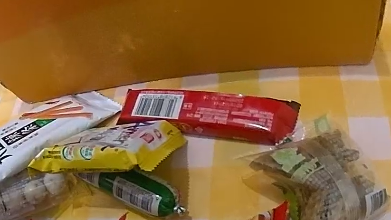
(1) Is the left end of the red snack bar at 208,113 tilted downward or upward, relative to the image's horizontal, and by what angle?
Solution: 10° up.
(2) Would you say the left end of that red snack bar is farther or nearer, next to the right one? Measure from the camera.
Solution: Farther.
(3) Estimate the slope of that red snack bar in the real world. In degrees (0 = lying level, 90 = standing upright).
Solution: 3°.
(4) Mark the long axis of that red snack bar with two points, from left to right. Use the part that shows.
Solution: 120,100 and 296,130
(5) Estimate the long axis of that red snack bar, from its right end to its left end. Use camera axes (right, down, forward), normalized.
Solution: [-0.92, -0.15, 0.35]
